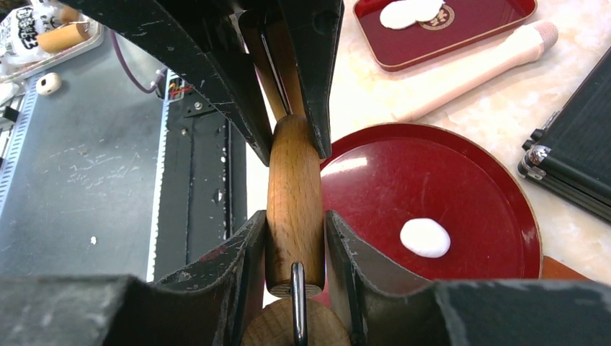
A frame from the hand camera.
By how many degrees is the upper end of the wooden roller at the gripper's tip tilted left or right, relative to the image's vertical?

0°

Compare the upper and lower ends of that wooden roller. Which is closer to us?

the lower end

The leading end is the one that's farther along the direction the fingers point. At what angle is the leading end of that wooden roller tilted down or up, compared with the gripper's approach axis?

3° up

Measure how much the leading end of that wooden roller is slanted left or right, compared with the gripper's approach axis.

1° left

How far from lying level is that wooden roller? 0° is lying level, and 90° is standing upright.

14°

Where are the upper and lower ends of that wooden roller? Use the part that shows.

(295,115) and (295,297)

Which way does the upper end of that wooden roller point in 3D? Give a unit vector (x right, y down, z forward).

[-0.02, -0.79, 0.61]

